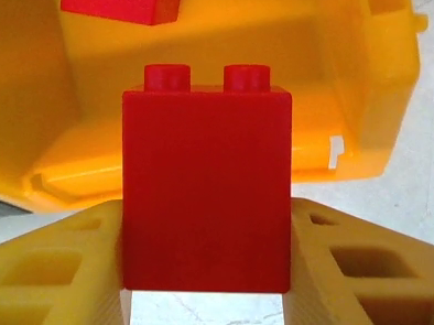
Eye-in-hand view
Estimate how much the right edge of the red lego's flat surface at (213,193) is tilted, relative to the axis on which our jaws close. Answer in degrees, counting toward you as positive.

2

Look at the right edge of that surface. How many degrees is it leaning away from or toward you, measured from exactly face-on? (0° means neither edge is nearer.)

0 degrees

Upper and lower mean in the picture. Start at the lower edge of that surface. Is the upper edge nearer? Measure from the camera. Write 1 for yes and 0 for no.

1

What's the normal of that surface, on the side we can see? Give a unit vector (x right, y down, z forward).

[0.00, 0.25, -0.97]

